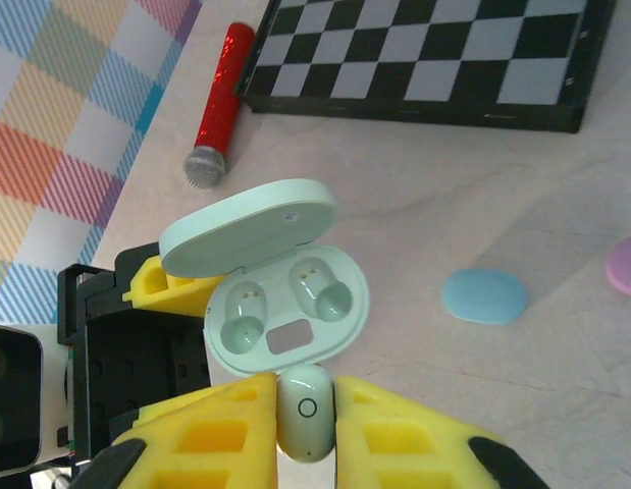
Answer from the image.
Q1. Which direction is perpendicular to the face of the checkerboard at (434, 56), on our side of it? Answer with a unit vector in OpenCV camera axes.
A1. [-0.45, -0.27, -0.85]

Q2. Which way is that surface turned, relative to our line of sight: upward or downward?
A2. up

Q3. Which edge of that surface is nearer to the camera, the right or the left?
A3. right

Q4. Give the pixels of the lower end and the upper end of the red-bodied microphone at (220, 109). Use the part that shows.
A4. (202, 188) and (240, 23)

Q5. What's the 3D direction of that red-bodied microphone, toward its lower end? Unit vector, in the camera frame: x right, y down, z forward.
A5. [-0.14, 0.96, -0.24]

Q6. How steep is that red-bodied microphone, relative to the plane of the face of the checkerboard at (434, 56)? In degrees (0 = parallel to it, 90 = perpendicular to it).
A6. 1 degree

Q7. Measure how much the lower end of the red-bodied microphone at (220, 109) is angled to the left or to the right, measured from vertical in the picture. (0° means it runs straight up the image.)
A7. left by 13 degrees

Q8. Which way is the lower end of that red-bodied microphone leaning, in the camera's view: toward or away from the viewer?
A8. toward

